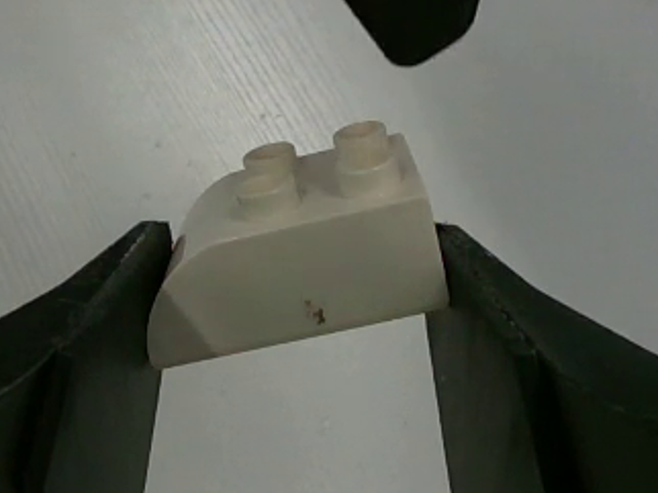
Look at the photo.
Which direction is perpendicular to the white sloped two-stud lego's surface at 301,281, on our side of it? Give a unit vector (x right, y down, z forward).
x=0.00, y=0.30, z=-0.95
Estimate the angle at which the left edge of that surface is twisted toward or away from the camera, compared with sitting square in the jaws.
2° away
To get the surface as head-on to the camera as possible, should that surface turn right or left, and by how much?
turn it 2° right
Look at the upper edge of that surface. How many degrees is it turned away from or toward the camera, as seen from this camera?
20° toward
